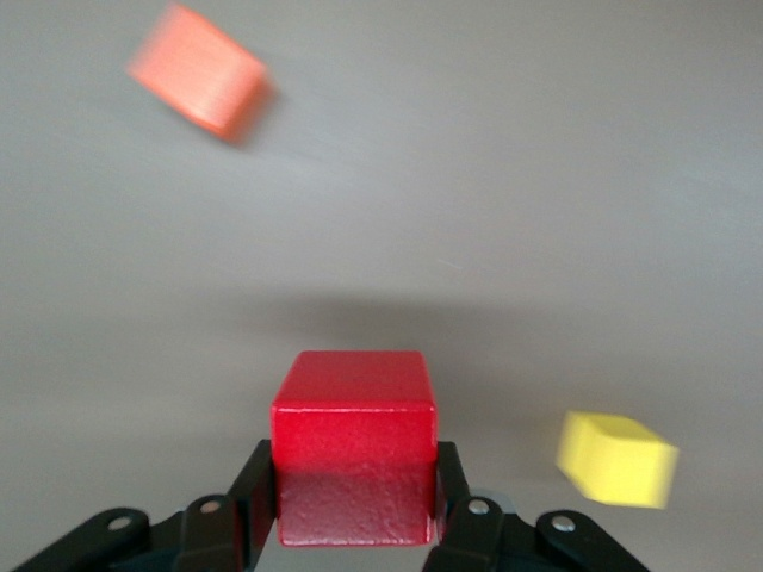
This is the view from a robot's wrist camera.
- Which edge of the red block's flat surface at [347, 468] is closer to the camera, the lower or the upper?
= the upper edge
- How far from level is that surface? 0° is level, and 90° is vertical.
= 5°
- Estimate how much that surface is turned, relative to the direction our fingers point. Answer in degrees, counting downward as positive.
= 4
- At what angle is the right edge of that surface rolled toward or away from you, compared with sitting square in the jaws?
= 1° away from me
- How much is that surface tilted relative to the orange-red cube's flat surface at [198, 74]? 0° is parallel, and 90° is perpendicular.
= 7°
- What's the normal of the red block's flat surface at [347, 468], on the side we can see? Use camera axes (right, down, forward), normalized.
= x=0.00, y=0.14, z=-0.99
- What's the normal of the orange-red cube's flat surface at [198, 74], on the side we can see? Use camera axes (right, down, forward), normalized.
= x=0.12, y=0.17, z=-0.98
